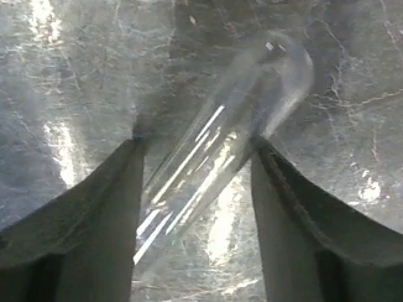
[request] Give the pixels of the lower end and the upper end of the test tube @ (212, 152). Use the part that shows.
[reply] (127, 271) and (293, 40)
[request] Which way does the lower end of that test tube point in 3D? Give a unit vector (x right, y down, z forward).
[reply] x=-0.45, y=0.64, z=0.62
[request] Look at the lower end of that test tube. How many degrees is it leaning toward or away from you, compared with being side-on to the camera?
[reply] 41° away
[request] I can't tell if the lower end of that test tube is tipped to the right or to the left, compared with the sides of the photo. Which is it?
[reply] left
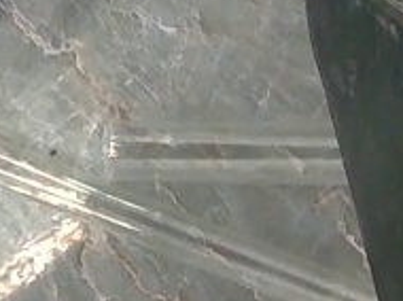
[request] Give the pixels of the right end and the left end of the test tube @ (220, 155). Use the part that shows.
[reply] (343, 158) and (102, 152)
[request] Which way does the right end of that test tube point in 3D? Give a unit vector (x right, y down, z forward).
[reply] x=1.00, y=0.00, z=0.01
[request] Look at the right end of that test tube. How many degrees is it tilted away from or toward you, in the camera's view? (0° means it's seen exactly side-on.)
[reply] 2° away
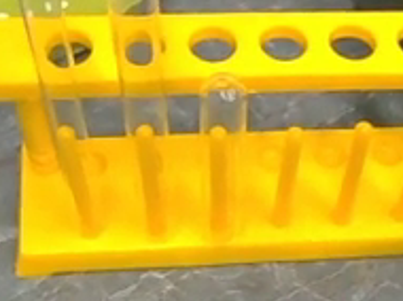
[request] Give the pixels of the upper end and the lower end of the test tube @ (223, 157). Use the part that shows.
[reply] (225, 75) and (222, 236)
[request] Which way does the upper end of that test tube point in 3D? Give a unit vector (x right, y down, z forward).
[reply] x=0.00, y=-0.69, z=-0.72
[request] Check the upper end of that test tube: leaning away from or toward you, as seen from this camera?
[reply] toward
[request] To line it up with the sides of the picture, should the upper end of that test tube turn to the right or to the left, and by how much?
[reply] turn it 1° left
